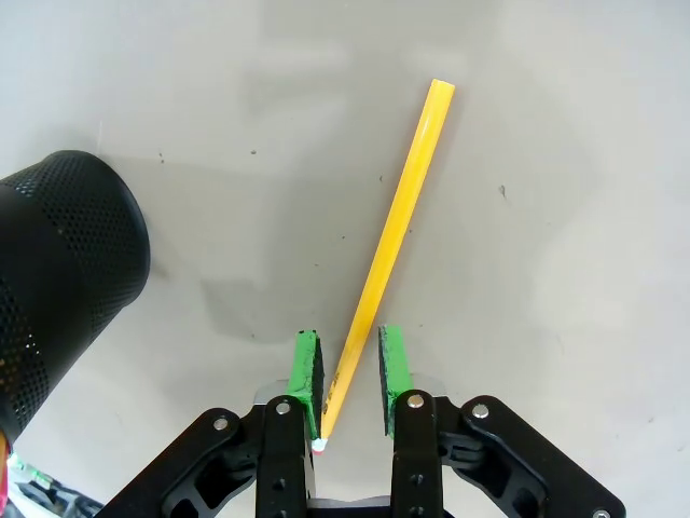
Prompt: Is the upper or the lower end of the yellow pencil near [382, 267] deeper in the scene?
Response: the lower end

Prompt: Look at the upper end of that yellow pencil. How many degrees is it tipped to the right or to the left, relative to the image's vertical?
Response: 19° to the right

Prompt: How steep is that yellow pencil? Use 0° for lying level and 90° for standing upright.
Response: 1°

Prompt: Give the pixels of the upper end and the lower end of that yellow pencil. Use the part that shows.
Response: [443, 81] and [315, 451]

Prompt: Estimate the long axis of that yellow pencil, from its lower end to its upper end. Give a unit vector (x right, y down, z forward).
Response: (0.25, -0.86, -0.44)

